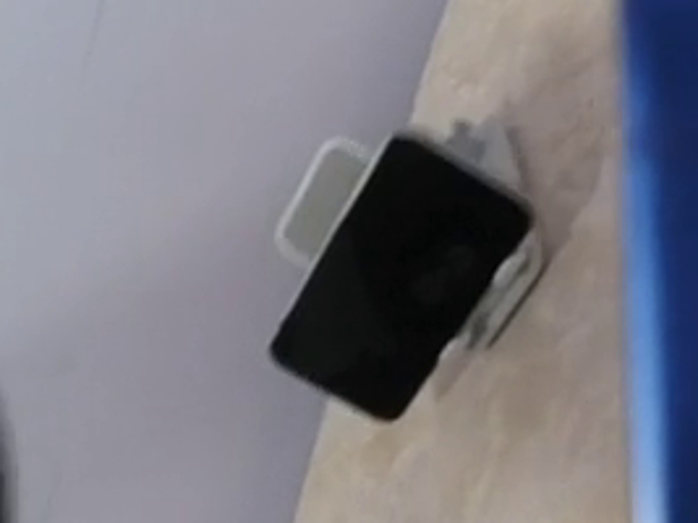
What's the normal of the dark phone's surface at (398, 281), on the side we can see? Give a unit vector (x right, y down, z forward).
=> x=-0.25, y=0.55, z=-0.80
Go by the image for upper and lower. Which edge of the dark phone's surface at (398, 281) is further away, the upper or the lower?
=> The lower edge
